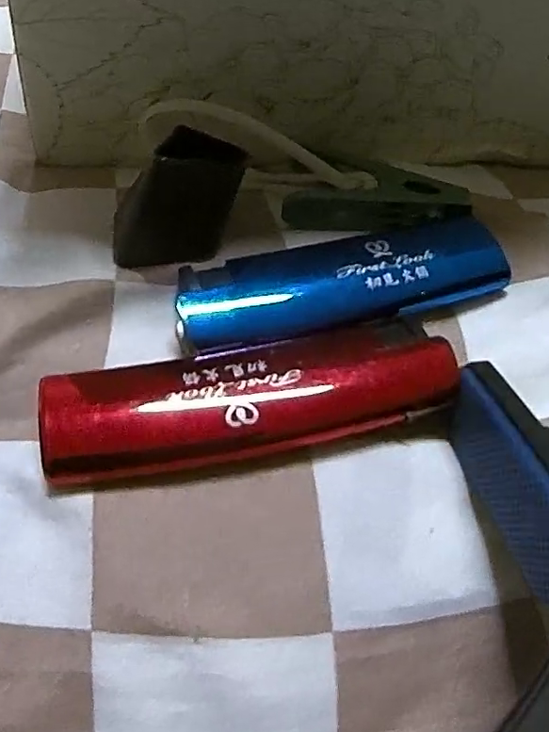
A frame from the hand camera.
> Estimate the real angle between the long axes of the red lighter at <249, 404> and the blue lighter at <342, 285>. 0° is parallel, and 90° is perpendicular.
1 deg
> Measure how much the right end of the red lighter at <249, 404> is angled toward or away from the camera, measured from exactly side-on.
away by 13 deg
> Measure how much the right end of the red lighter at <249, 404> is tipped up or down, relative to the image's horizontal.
up by 12 deg
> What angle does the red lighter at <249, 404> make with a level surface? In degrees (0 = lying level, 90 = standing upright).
0 deg
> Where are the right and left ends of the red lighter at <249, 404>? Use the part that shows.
<456, 352> and <38, 438>
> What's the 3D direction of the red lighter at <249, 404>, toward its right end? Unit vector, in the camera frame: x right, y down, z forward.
x=0.95, y=-0.19, z=0.25
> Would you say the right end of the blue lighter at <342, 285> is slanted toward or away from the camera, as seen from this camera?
away
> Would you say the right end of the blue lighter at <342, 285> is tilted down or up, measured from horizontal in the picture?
up
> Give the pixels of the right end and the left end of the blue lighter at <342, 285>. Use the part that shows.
<505, 247> and <176, 317>
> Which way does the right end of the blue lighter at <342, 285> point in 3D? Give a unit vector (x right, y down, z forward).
x=0.94, y=-0.21, z=0.26
